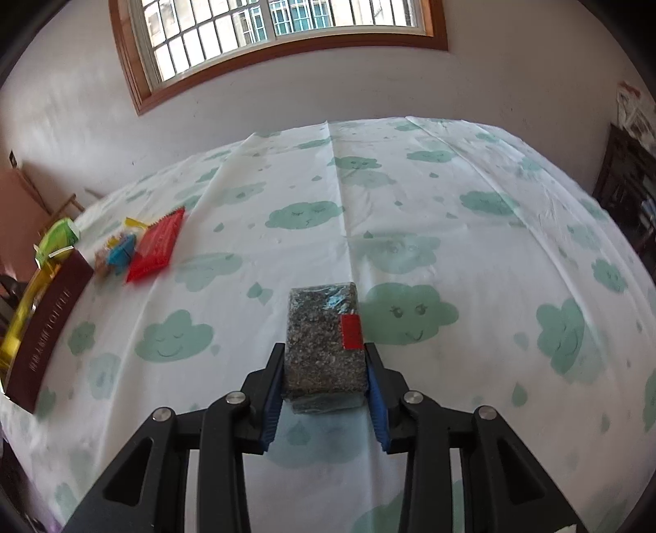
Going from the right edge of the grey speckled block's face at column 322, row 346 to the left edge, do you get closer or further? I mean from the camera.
further
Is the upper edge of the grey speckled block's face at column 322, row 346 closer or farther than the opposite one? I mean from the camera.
farther
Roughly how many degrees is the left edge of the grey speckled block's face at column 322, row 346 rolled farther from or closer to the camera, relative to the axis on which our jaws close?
farther by 8 degrees
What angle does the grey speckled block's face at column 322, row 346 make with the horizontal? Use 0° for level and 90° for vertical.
1 degree
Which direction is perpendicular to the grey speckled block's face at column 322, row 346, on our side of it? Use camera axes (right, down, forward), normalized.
[-0.12, -0.69, -0.71]
